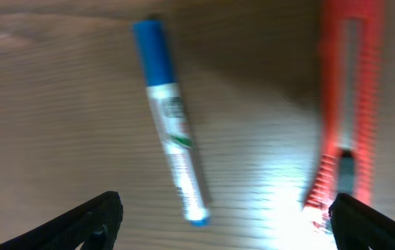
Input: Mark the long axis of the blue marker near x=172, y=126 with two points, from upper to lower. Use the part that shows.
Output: x=144, y=20 and x=199, y=227
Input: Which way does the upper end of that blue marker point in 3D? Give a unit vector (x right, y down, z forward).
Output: (-0.23, -0.96, -0.15)
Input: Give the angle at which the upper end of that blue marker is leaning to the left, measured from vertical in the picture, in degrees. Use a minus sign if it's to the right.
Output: 15
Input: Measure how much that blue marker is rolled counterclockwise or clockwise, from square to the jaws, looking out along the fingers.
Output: 13° counterclockwise.
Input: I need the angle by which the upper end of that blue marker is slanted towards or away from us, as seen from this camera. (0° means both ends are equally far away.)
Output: 9° towards us.
